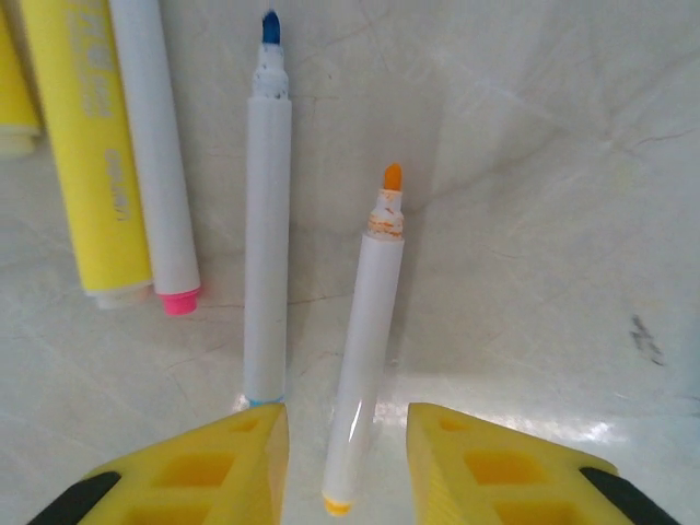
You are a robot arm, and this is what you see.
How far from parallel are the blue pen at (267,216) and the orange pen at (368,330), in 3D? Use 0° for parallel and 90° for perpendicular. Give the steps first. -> Ends: upper (273,10); lower (263,405)
Axis, lower to upper (right, down, forward): x=0.06, y=-0.98, z=-0.21
Other ends: upper (396,164); lower (335,514)
Other axis, lower to upper: x=0.15, y=-0.96, z=-0.24
Result: 5 degrees.
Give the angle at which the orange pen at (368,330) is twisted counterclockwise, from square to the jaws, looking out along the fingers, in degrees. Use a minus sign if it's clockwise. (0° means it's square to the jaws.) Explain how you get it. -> Ends: upper (396,164); lower (335,514)
Axis, lower to upper (right, down, forward): x=0.15, y=-0.96, z=-0.24
Fingers: x=-0.02, y=-0.44, z=0.90
Result: -9
